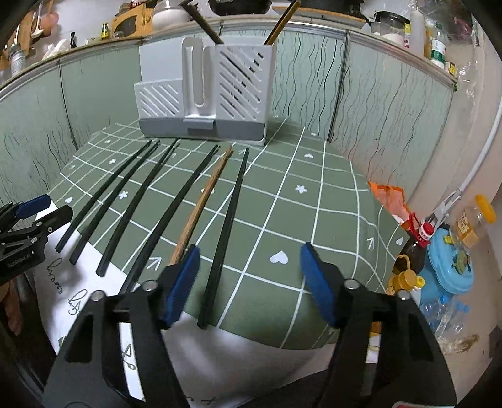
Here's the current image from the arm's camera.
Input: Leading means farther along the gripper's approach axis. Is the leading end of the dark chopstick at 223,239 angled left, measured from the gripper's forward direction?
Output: No.
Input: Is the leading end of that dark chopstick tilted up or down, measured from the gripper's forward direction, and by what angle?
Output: Up by 28°.
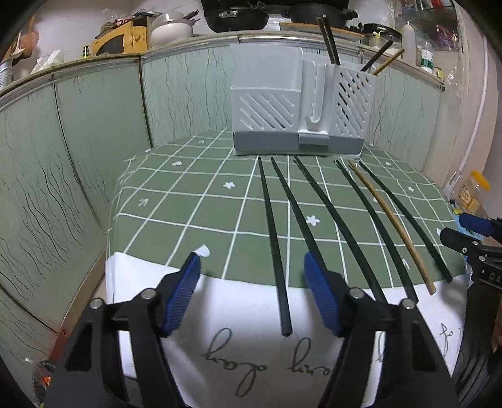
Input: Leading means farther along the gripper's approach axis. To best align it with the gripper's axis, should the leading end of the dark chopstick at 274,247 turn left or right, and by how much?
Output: Turn it right by 2°.
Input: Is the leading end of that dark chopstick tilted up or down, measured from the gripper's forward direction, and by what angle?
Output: Up by 25°.
